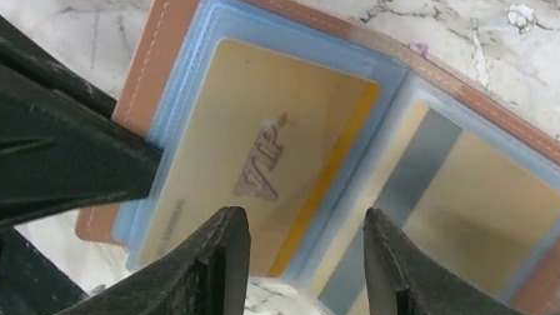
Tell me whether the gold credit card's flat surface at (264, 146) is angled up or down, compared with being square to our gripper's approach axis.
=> up
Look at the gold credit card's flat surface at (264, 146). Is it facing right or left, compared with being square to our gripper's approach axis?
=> right
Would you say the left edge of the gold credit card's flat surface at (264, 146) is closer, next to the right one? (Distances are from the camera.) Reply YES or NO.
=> YES
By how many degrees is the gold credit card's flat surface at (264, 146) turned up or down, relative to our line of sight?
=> down by 34 deg
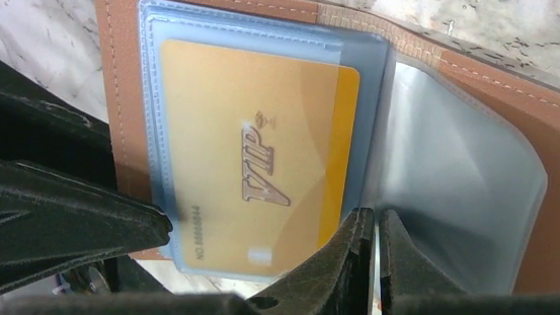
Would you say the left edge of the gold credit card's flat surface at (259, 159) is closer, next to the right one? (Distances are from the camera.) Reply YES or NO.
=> NO
